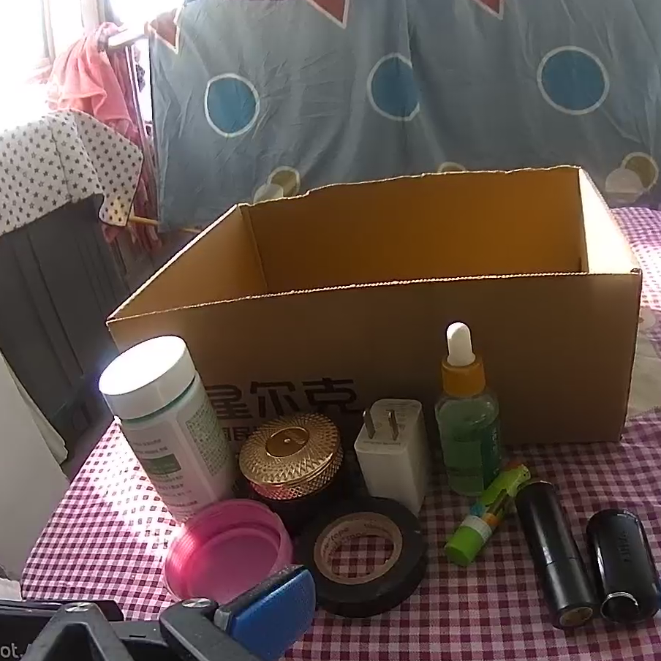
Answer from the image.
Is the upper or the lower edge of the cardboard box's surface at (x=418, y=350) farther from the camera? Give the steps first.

Normal (right, down, forward): (-0.24, 0.53, -0.81)
Result: the lower edge

